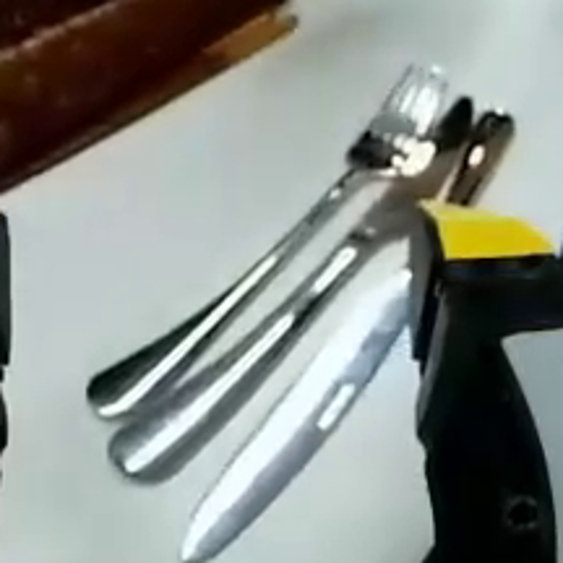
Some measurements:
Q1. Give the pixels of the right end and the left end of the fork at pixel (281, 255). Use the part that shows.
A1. (444, 73) and (95, 411)

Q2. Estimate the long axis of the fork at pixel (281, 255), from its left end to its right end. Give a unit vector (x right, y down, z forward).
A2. (0.61, -0.63, 0.48)

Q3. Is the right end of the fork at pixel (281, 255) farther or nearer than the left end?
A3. Farther

